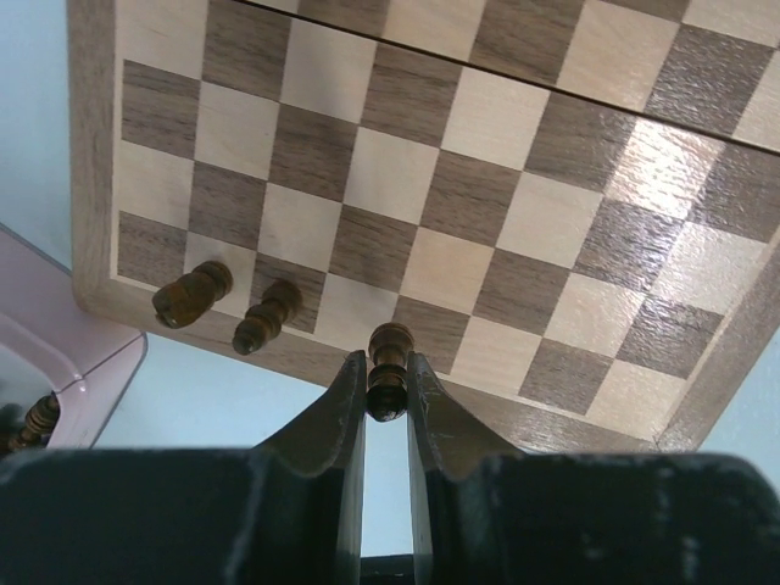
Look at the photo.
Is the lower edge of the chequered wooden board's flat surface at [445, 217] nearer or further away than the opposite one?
Further away.
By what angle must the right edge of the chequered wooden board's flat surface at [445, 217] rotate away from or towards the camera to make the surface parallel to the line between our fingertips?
Turn it away from the camera by 8°.
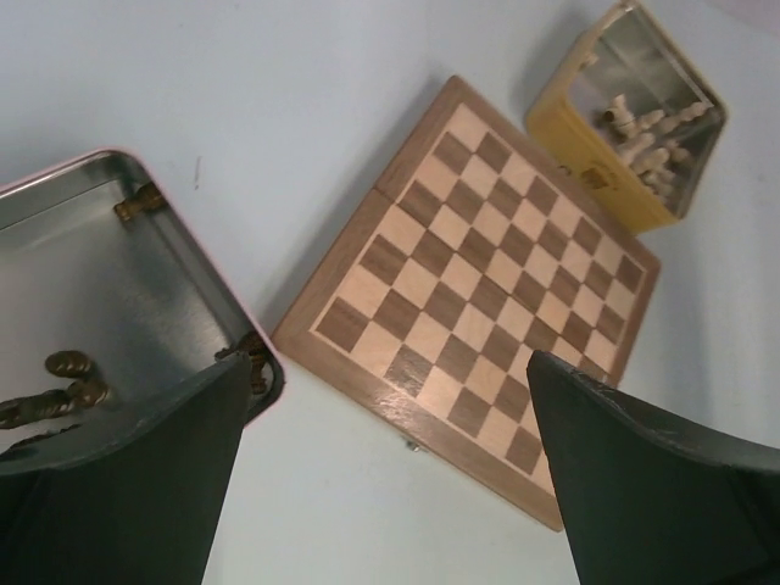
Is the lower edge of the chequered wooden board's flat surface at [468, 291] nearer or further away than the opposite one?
Nearer.
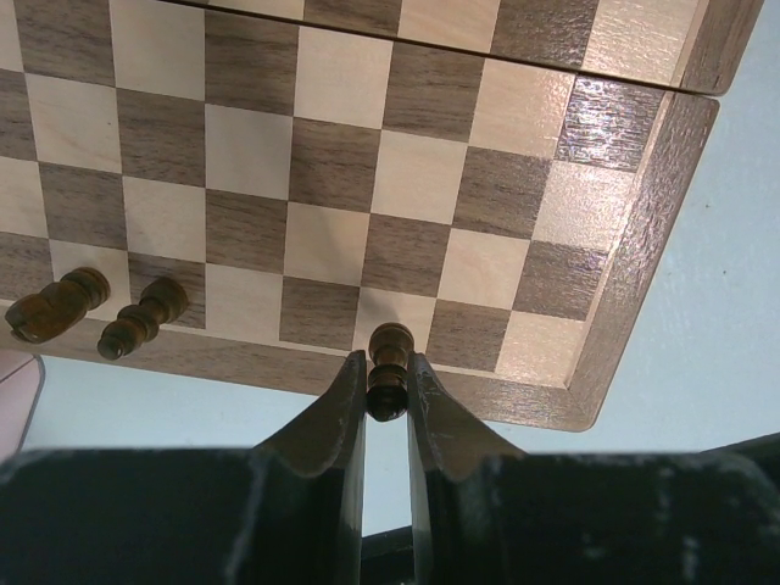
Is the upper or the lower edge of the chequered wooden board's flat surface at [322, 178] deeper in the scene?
The lower edge.
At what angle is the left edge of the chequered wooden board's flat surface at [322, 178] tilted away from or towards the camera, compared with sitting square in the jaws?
Away from the camera by 1°.
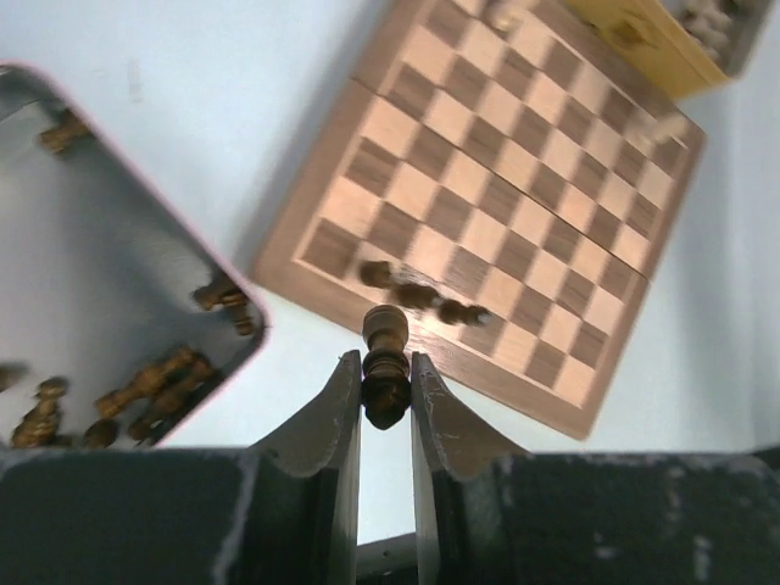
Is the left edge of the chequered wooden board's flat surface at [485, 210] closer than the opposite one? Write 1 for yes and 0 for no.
1
